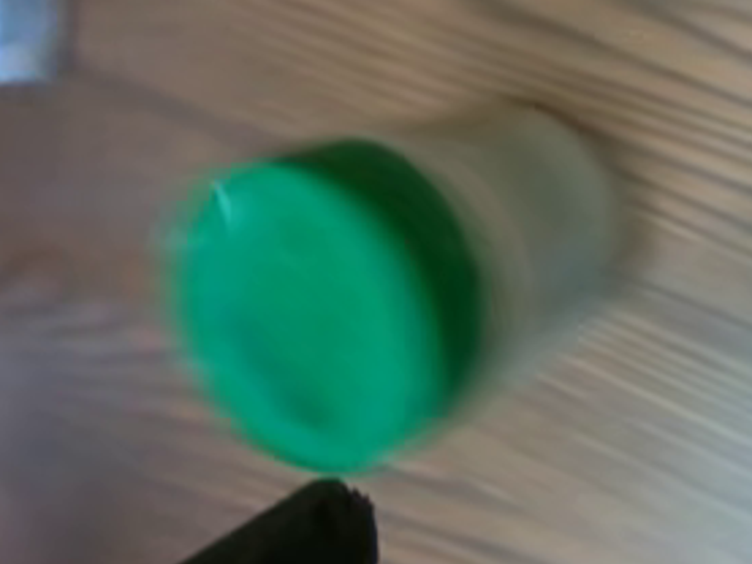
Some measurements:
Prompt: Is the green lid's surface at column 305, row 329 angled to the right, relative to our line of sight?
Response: No

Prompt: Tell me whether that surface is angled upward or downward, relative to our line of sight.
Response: Down

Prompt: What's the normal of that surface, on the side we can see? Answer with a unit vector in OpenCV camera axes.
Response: (-0.54, 0.29, -0.79)

